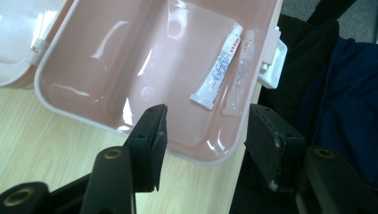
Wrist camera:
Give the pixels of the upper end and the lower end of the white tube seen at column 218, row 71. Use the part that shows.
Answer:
column 238, row 33 and column 200, row 105
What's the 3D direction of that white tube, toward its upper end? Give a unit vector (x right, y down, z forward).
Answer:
(0.46, -0.88, 0.08)
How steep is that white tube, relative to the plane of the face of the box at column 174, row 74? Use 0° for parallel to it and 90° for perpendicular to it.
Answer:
5°.
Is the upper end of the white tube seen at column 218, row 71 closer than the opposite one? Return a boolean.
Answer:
False
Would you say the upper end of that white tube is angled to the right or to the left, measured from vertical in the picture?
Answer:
To the right.
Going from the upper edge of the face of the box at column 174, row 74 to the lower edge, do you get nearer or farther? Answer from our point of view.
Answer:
Nearer.
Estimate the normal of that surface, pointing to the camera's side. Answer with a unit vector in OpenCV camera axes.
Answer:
(0.09, -0.14, -0.99)
